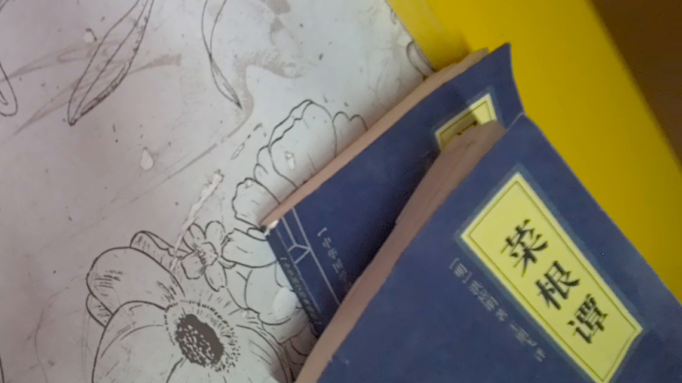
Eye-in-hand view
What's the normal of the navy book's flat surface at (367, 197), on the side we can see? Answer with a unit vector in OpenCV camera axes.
x=0.72, y=0.00, z=-0.69
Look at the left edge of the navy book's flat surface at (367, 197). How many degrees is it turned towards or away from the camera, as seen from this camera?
Towards by 49°.
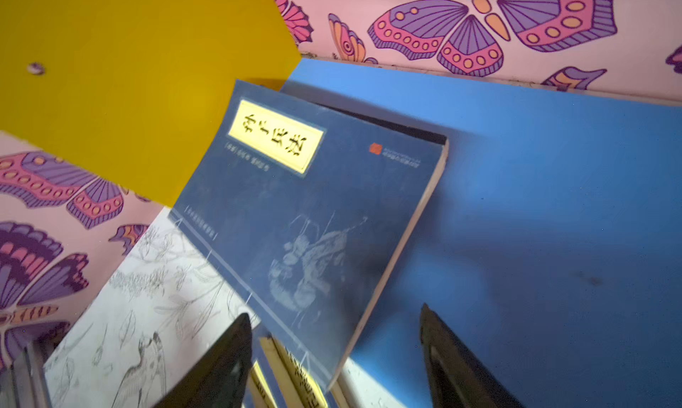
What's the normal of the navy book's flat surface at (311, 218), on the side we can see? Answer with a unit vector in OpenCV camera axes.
x=-0.38, y=-0.26, z=-0.89
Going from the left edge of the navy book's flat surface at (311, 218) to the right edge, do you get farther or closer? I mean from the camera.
Closer.
